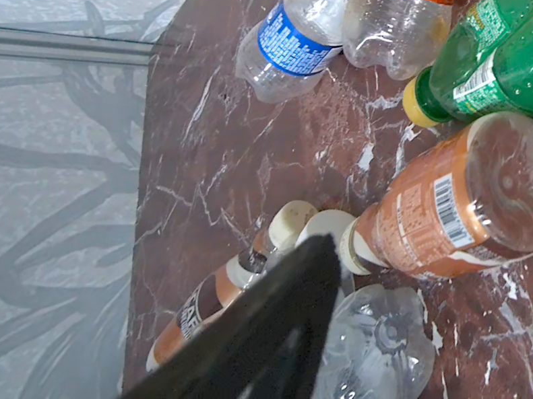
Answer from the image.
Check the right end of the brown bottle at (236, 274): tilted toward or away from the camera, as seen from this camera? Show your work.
Ends: right (310, 202); left (143, 366)
Axis, left to right (right, down, forward): [0.56, -0.56, -0.61]
Result: Toward.
